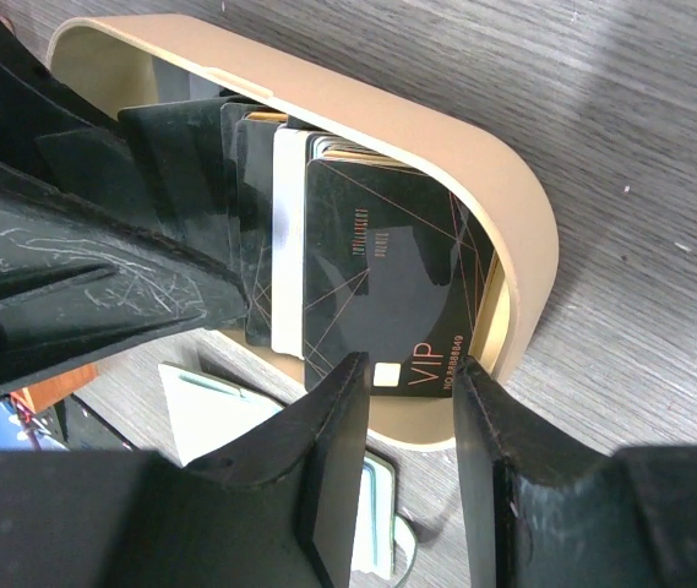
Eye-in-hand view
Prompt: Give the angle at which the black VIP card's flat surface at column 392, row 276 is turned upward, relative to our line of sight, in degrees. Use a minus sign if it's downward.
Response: -29

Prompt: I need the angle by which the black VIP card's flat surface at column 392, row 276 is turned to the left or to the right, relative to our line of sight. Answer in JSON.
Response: {"direction": "left", "degrees": 10}

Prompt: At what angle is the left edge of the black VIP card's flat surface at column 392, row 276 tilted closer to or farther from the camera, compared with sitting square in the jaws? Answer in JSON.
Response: {"direction": "farther", "degrees": 6}

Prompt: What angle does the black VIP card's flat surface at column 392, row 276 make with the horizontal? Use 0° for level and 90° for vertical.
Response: 25°

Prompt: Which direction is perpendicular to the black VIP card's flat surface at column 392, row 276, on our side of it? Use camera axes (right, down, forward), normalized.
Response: (-0.22, 0.52, -0.83)

